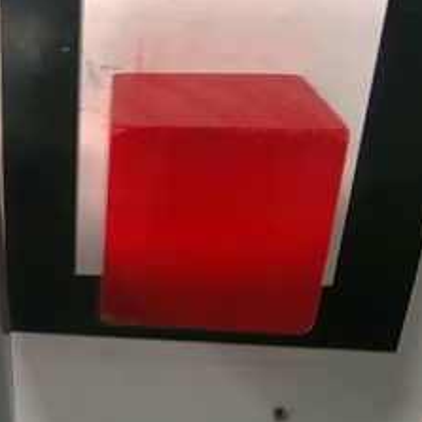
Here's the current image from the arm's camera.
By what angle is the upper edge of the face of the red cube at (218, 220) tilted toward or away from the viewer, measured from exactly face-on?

Toward the viewer by 25°

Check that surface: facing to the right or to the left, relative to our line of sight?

To the right

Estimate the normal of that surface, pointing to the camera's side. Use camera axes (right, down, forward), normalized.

(0.12, 0.40, -0.91)

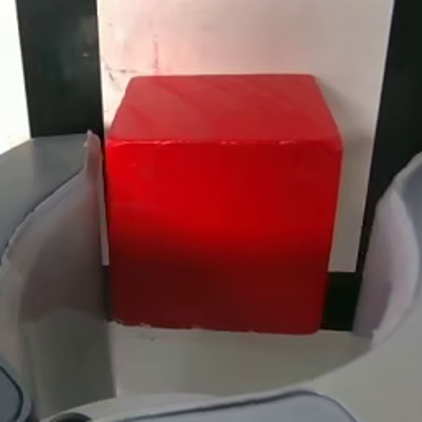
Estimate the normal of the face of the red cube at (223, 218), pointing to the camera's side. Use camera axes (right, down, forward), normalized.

(-0.04, 0.37, -0.93)

